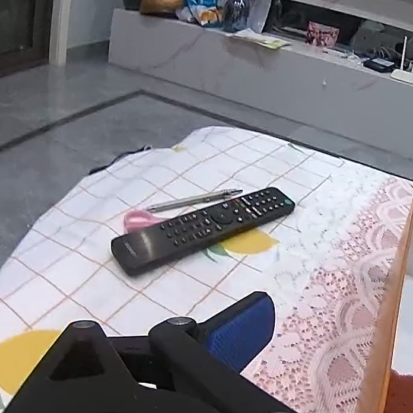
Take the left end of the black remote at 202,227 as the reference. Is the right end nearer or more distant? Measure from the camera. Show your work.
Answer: Ends: right 291,194; left 114,261
Axis, left to right (right, down, forward): [0.81, -0.27, 0.52]
Result: more distant
